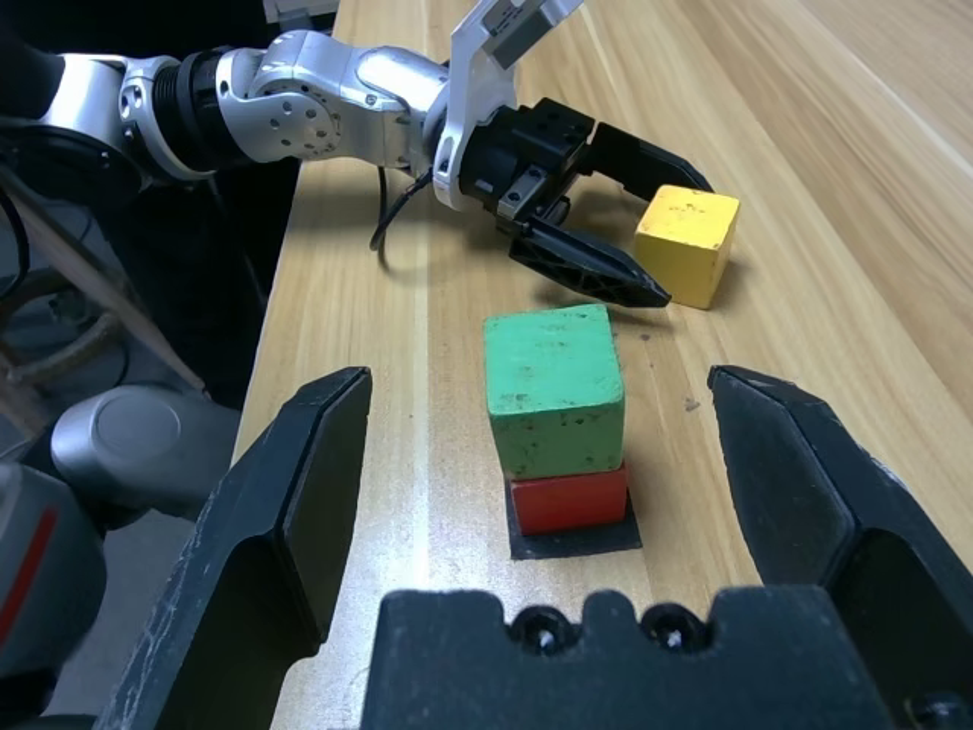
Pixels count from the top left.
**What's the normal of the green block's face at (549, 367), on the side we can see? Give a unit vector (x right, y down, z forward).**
(-0.10, -0.61, -0.78)

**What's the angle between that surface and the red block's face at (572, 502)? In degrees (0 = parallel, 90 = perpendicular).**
86°

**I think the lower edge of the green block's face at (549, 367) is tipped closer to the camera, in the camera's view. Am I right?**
yep

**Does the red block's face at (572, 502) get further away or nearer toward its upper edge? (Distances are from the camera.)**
nearer

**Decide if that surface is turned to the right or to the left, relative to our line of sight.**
to the right

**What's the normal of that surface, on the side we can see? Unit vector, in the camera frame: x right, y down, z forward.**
(0.11, 0.73, -0.67)

